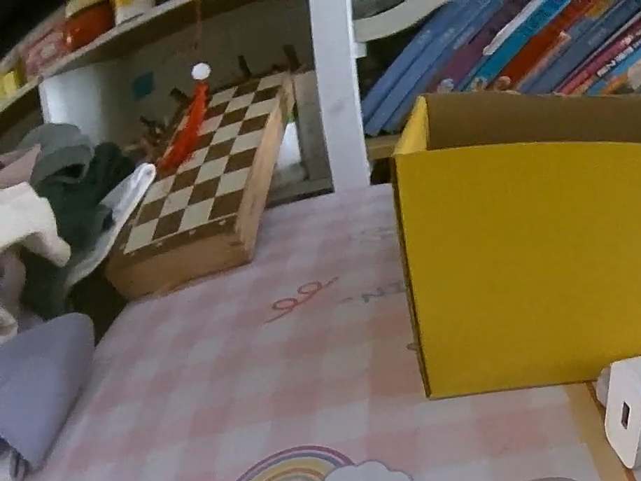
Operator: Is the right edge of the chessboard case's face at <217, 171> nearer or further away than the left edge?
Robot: nearer
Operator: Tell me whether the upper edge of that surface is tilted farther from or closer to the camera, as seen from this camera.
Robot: farther from the camera
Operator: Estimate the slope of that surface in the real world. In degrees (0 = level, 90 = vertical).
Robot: 25°
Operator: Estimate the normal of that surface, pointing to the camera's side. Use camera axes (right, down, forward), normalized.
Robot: x=-0.28, y=-0.66, z=-0.70
